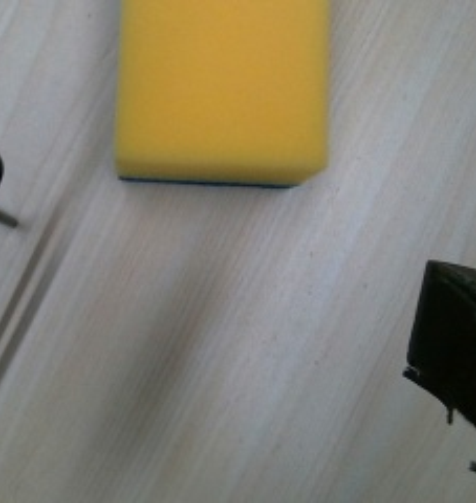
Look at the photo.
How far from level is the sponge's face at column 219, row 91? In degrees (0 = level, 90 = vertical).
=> 2°
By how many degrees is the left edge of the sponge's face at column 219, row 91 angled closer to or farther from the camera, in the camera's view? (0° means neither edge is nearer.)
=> 8° closer
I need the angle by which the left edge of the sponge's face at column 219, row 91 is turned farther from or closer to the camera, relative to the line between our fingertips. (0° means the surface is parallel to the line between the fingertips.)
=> 1° farther
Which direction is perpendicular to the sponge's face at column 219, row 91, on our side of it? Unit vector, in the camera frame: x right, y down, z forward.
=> x=0.18, y=-0.03, z=-0.98
